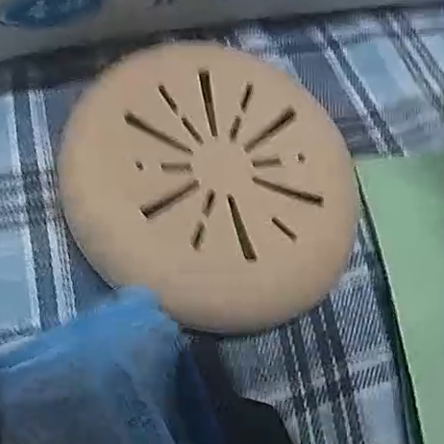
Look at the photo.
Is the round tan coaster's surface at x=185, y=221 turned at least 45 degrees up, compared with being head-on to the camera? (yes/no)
no

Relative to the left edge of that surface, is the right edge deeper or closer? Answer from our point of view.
deeper

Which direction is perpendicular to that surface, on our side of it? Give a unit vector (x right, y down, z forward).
[0.29, -0.40, -0.87]

